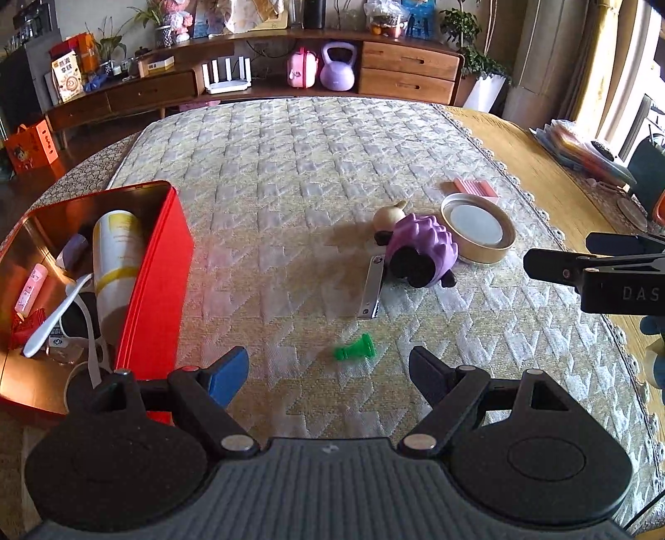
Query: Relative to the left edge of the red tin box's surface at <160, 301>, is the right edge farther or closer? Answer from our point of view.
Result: farther
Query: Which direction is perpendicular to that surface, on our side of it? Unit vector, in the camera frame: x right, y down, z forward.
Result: (0.99, -0.07, 0.12)
